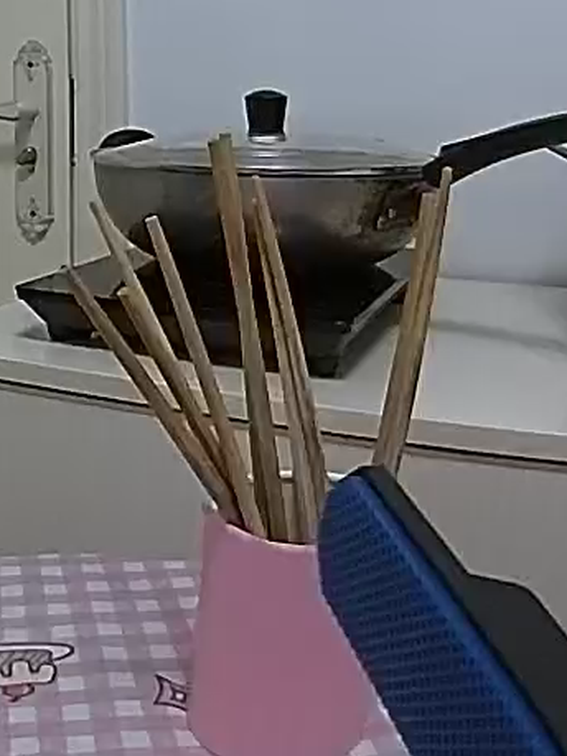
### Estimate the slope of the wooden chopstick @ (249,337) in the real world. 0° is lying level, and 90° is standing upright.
80 deg

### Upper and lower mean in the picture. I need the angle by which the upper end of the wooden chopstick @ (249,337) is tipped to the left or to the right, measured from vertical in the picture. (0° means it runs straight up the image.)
8 deg to the left

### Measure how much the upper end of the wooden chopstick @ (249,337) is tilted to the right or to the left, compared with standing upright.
10 deg to the left

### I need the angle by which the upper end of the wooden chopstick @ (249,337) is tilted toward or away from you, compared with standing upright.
3 deg toward me

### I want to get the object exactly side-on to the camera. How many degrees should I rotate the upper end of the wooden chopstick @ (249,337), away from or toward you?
Turn it 18 deg away from me

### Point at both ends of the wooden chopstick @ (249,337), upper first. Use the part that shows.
(218,133) and (272,540)

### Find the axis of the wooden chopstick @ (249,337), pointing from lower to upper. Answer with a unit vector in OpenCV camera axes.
x=-0.12, y=-0.93, z=-0.33

